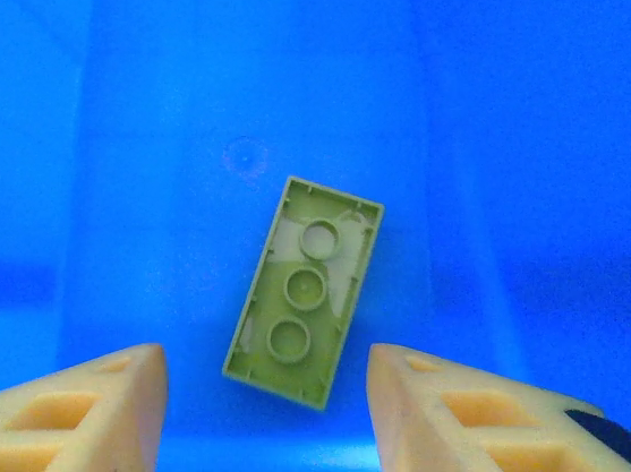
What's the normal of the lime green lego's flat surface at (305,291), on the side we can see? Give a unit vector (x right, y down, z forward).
[0.07, -0.17, -0.98]
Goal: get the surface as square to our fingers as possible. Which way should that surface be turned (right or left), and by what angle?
Turn it 4° right
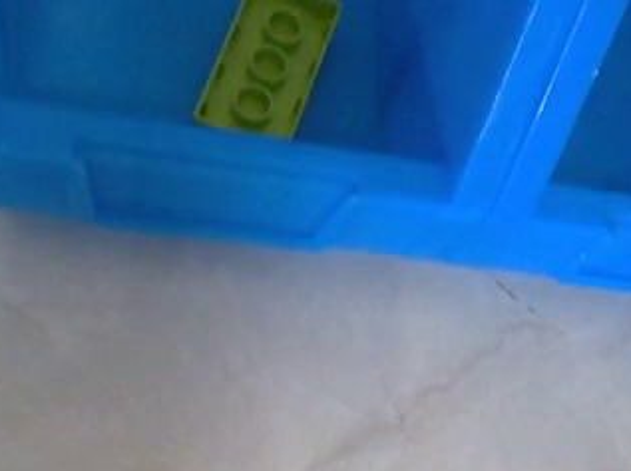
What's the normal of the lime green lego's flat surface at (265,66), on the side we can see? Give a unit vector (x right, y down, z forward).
[0.28, -0.44, -0.85]
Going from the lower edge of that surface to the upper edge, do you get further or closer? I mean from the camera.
Further
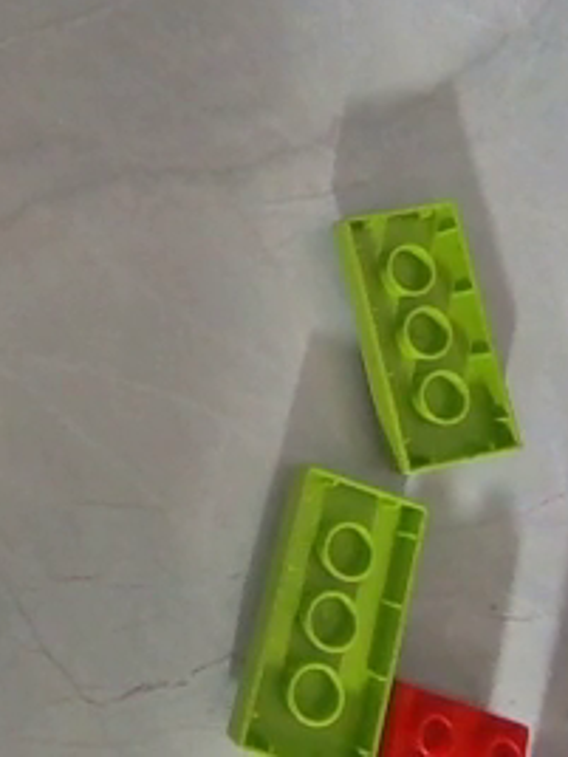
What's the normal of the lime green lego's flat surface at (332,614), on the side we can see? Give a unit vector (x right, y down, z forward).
[0.31, -0.06, -0.95]
